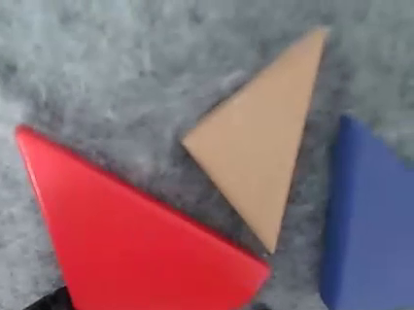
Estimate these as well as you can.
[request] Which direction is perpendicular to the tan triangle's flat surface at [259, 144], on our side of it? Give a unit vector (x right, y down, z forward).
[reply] x=0.10, y=0.20, z=-0.97
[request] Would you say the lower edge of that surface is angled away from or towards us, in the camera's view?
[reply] Away
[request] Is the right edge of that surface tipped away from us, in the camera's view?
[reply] Yes
